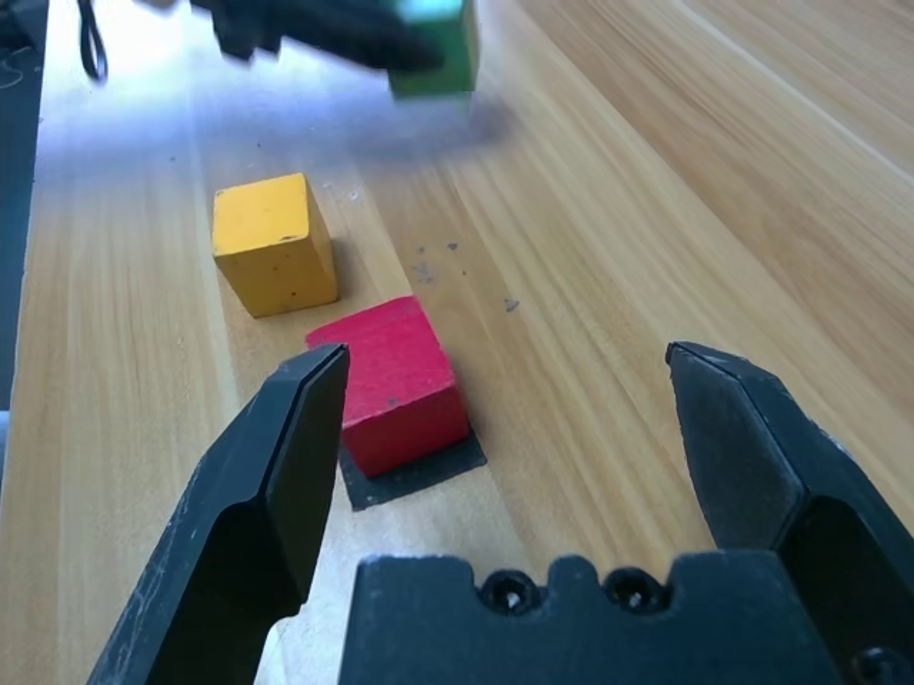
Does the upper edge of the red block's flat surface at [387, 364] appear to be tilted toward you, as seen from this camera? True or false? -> false
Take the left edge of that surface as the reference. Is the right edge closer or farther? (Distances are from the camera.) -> closer
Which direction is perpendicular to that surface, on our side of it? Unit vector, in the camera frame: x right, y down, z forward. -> x=-0.07, y=-0.56, z=-0.83
